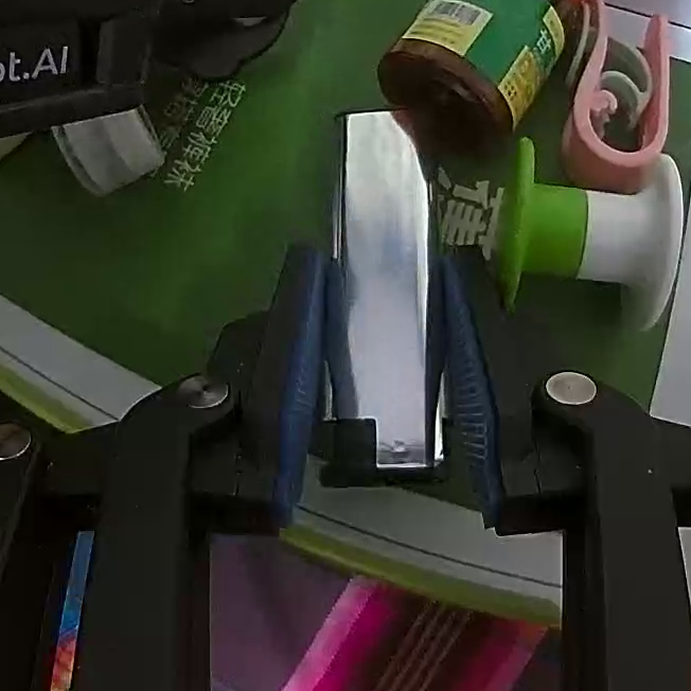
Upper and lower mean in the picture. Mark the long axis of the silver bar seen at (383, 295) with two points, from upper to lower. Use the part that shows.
(379, 111) and (387, 476)
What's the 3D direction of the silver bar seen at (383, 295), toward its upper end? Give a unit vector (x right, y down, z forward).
x=0.00, y=-0.97, z=0.24
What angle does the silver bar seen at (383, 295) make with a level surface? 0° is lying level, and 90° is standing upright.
2 degrees.
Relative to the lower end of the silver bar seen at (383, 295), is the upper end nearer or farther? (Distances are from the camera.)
Farther.
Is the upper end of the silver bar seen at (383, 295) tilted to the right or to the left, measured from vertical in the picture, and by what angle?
1 degree to the left.
